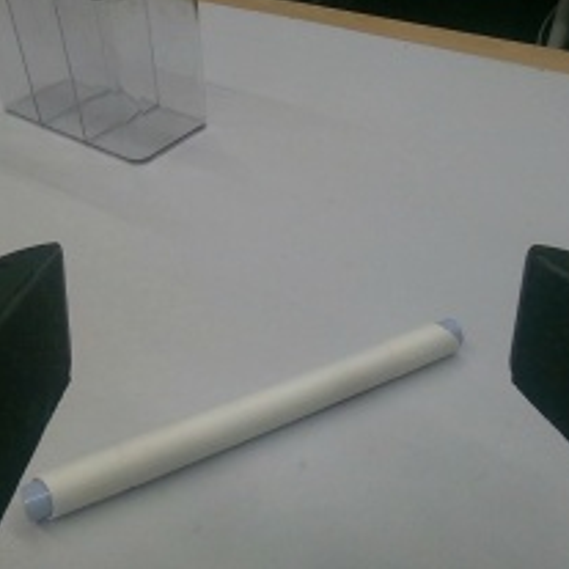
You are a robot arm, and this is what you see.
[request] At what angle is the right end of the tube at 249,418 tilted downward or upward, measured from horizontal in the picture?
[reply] 22 degrees up
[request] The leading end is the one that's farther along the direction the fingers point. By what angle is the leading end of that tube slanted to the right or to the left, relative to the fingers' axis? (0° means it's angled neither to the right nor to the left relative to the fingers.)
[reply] 68 degrees right
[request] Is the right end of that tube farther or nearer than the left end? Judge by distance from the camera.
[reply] farther
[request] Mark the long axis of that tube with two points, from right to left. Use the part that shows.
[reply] 462,331 and 24,507
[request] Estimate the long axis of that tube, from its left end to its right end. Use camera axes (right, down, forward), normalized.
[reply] x=0.88, y=-0.30, z=0.37
